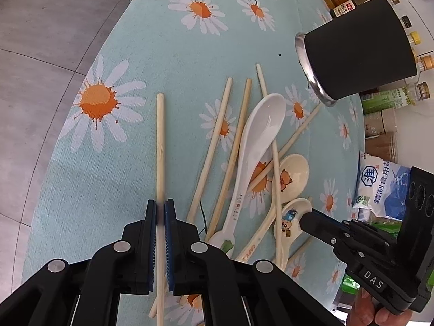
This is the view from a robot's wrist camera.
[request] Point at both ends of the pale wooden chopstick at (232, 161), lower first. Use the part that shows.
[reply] (207, 242) and (249, 78)
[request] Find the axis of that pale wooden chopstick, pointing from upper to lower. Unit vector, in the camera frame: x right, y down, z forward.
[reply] [-0.26, 0.93, -0.27]
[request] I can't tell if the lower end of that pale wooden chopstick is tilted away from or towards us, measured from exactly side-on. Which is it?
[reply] towards
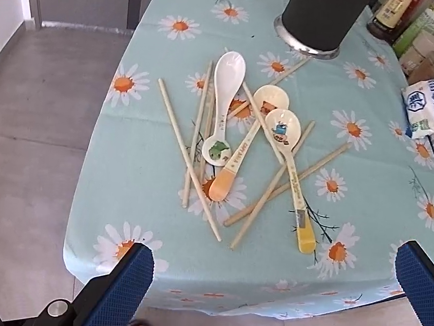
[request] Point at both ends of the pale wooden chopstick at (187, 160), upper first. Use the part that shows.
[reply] (159, 78) and (220, 241)
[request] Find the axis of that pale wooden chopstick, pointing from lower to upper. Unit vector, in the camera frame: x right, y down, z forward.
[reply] [-0.36, -0.84, 0.40]
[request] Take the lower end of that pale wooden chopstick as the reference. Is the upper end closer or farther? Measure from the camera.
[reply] farther
